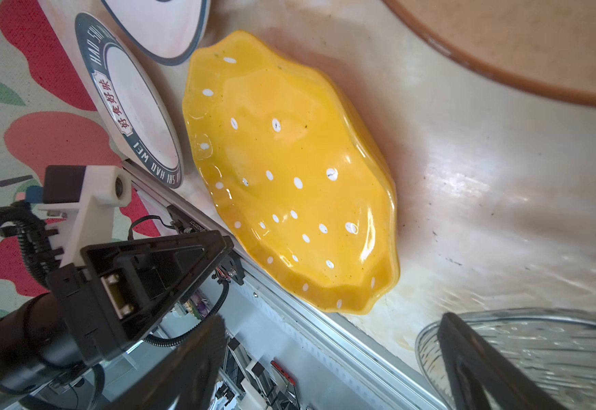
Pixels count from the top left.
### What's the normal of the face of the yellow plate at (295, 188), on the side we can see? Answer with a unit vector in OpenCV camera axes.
x=-0.65, y=0.50, z=-0.57

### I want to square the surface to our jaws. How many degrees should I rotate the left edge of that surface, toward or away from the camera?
Turn it toward the camera by 34 degrees

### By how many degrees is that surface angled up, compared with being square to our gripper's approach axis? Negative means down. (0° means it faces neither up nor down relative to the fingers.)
-9

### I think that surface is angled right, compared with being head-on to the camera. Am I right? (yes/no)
No

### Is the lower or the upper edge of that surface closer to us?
Upper

